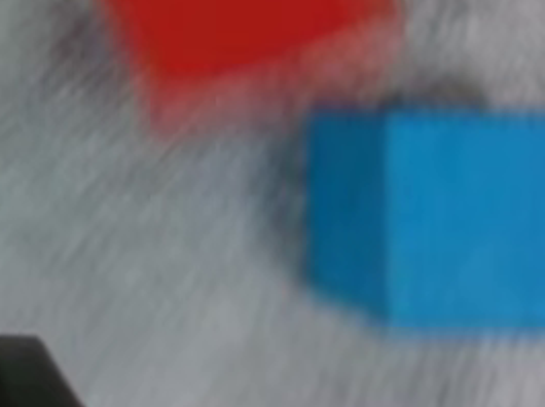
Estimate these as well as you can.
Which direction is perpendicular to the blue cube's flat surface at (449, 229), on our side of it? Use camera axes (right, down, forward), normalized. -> [0.28, 0.01, -0.96]
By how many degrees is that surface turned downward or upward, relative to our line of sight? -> Down by 1 degree
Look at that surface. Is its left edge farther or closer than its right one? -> Closer
